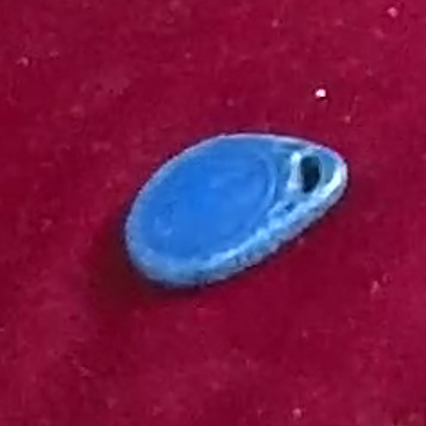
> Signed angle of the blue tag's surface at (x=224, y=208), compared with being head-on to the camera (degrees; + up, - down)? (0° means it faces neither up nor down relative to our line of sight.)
42
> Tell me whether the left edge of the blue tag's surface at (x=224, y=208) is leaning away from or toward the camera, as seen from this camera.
away
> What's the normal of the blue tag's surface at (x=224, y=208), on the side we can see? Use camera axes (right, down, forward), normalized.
x=-0.37, y=-0.62, z=-0.69
